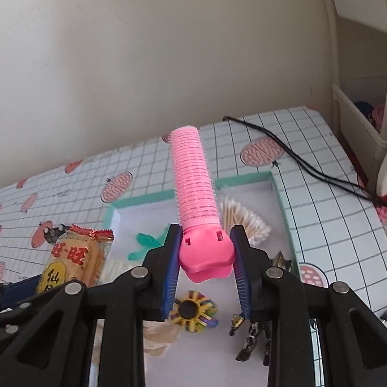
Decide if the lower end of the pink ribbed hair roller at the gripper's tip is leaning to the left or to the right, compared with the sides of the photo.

To the right

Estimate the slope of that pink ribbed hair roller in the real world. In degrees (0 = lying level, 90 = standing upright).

7°

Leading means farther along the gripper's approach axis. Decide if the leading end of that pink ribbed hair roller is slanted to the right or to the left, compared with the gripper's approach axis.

To the left

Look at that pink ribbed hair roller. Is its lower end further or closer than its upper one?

Closer

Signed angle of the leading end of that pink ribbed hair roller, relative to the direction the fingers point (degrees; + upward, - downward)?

33

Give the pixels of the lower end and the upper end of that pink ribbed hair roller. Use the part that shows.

[212, 280] and [182, 127]

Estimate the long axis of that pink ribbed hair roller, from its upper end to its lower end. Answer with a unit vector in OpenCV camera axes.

(0.15, 0.79, -0.59)

